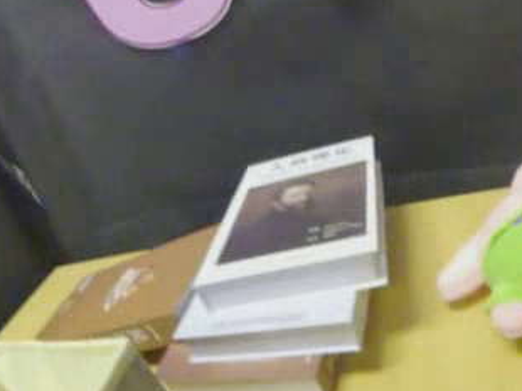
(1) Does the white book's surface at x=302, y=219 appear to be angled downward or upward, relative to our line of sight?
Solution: Upward
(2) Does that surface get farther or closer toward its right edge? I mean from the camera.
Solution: Closer
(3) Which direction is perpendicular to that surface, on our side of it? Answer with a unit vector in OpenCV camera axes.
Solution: x=-0.38, y=-0.85, z=-0.36
